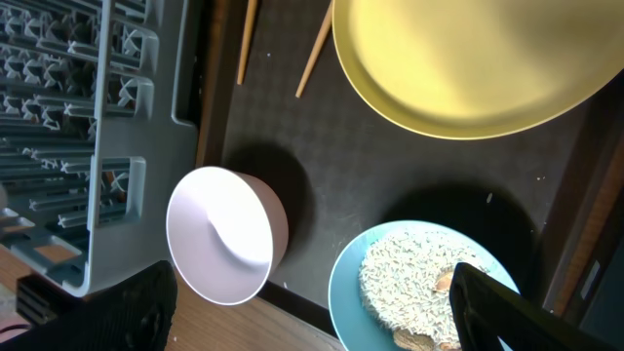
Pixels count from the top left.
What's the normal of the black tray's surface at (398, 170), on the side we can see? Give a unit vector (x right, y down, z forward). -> (-0.44, 0.08, -0.89)
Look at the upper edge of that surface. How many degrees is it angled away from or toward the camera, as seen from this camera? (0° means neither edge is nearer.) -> 4° toward the camera
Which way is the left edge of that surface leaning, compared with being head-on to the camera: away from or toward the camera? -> away from the camera
